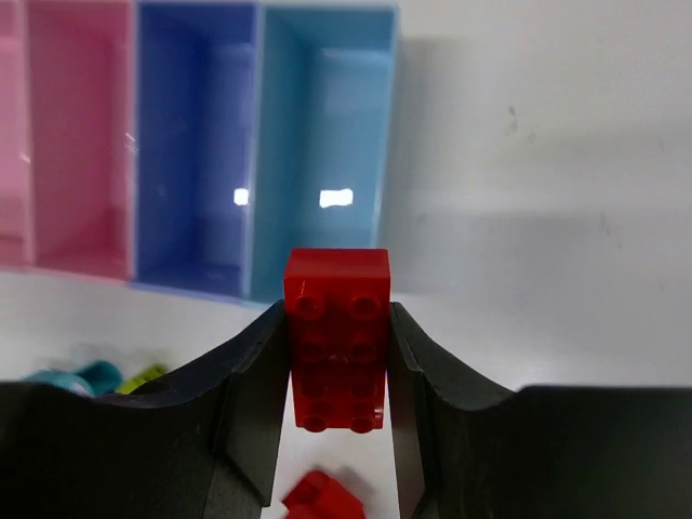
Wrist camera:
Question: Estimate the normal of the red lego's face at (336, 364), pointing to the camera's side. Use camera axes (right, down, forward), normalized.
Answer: [-0.05, 0.40, -0.91]

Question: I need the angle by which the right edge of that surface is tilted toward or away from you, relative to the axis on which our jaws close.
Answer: 1 degree toward

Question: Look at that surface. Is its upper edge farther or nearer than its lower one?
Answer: nearer

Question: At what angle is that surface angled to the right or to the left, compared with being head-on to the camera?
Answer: 5 degrees left

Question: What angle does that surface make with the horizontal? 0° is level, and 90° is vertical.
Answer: 17 degrees

